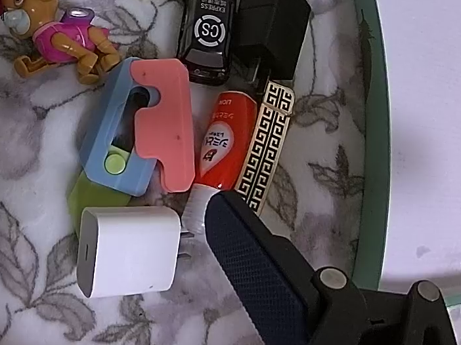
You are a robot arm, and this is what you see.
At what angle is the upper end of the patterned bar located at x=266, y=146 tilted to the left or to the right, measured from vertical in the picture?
right by 17°

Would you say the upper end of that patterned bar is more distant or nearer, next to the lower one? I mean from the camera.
more distant

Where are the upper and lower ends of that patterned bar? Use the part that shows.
x=283, y=83 and x=244, y=208

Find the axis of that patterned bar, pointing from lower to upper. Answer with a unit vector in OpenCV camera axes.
x=0.33, y=-0.91, z=0.23

